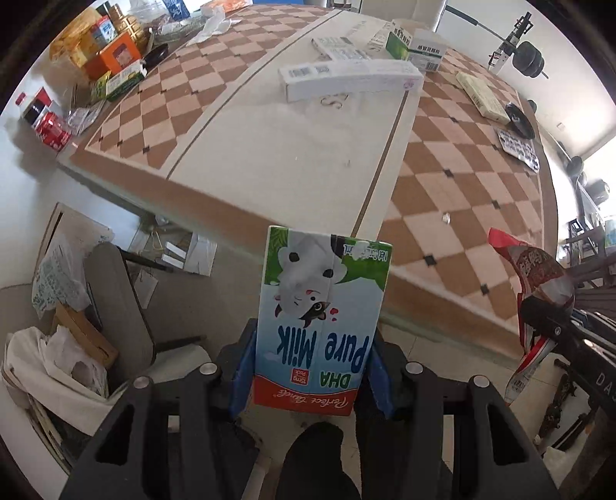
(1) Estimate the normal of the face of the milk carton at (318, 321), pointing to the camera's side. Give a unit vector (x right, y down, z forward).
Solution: x=-0.07, y=-0.01, z=-1.00
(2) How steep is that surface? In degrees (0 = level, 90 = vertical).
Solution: 15°.
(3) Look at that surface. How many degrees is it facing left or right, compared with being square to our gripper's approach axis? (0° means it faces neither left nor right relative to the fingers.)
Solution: Left by 4°.
